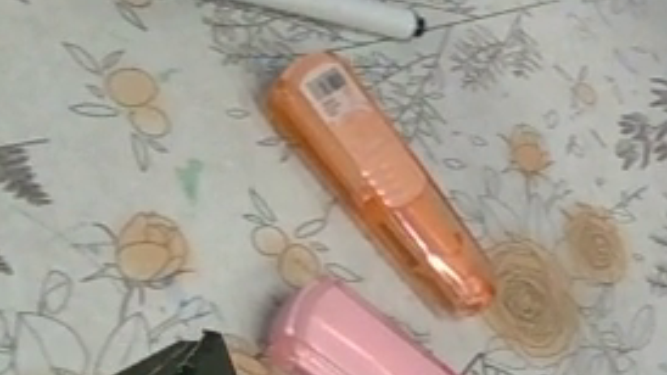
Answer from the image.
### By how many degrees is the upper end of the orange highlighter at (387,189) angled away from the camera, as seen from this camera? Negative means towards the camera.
-3

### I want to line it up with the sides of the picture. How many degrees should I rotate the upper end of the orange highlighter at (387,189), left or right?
turn it 39 degrees right

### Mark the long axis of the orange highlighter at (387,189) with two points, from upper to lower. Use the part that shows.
(288,67) and (484,309)

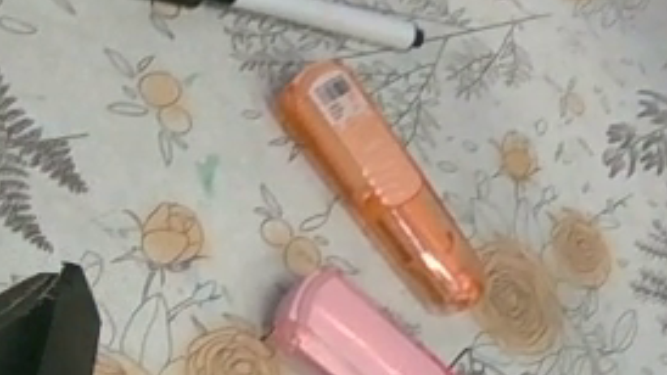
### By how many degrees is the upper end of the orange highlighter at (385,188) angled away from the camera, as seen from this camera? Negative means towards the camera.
-2

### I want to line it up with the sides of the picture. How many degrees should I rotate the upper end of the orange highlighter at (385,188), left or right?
turn it 35 degrees right

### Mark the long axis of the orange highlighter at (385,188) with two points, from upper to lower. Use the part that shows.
(303,70) and (468,307)

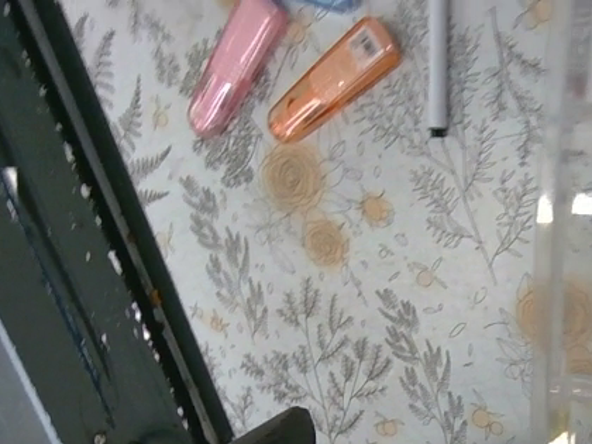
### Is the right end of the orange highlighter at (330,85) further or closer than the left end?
closer

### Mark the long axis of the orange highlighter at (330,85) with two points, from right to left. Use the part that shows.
(390,34) and (273,135)

